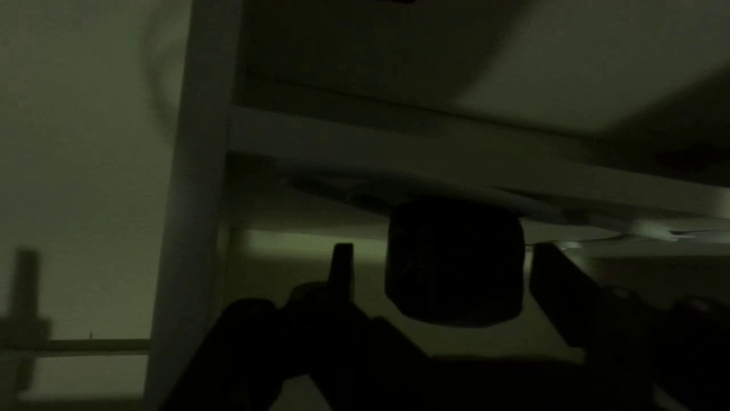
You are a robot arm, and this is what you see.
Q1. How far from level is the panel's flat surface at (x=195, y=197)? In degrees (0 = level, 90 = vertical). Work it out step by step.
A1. Normal (right, down, forward): [0.29, -0.10, -0.95]
Up: [-0.06, 0.99, -0.13]
Result: 90°

